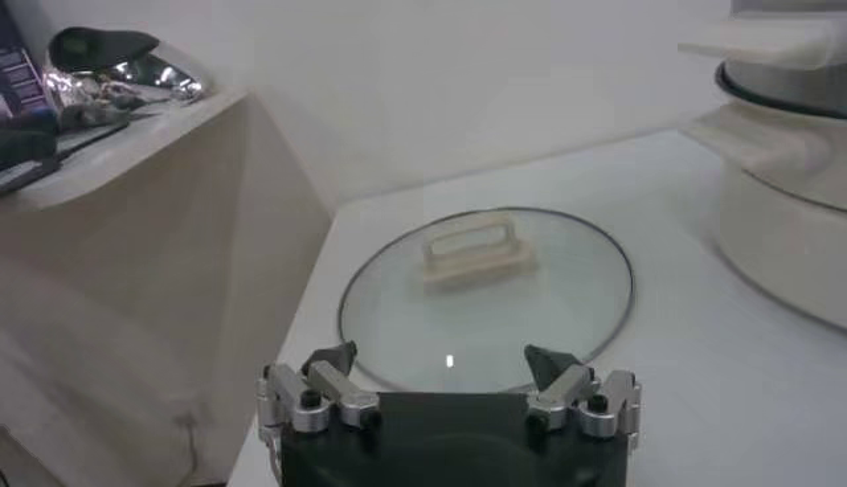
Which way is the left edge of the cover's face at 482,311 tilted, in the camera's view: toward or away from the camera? Away
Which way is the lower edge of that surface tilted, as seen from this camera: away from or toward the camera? Toward
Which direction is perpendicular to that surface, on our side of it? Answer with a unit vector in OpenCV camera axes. x=-0.24, y=-0.81, z=-0.53
